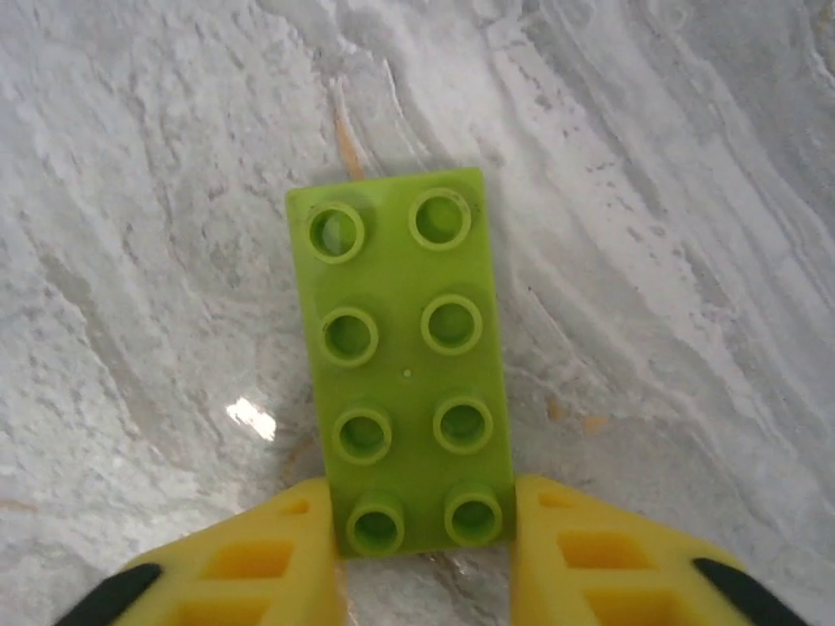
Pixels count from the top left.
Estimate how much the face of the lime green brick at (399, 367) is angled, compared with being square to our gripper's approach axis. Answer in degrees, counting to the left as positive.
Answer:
0
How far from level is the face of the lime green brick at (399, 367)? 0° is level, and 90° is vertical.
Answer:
1 deg
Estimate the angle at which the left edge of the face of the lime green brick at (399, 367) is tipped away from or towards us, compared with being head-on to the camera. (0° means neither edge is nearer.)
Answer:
3 deg away from us
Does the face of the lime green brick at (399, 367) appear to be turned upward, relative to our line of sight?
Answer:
No
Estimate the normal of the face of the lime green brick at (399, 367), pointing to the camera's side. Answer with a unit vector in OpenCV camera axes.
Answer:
x=-0.01, y=0.11, z=-0.99
